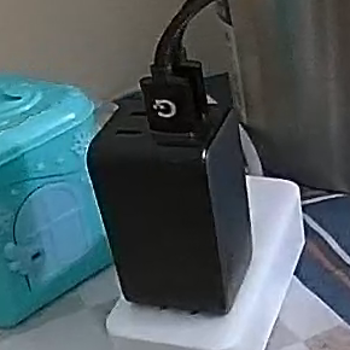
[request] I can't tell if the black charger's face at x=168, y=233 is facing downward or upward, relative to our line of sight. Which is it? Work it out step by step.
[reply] Normal (right, down, forward): (-0.24, 0.52, -0.82)
Result: down
